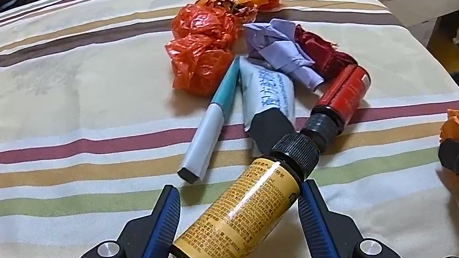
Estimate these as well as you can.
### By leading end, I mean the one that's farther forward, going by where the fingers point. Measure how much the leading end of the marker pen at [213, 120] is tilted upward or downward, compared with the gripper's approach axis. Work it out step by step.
Ends: upper [241, 58]; lower [187, 182]
Axis, lower to upper (right, down, forward): [0.26, -0.70, 0.66]
Fingers: [0.02, -0.30, 0.95]
Result: up by 29°

